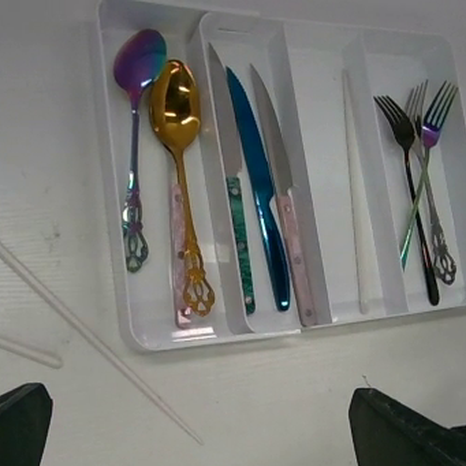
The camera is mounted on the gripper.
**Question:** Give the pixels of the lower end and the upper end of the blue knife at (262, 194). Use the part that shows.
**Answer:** (287, 310) and (234, 67)

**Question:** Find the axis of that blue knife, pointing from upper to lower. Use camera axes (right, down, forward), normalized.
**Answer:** (0.21, 0.96, -0.21)

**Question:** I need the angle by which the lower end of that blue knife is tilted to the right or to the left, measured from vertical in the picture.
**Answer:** 12 degrees right

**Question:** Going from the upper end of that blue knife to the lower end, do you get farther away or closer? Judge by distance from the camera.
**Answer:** closer

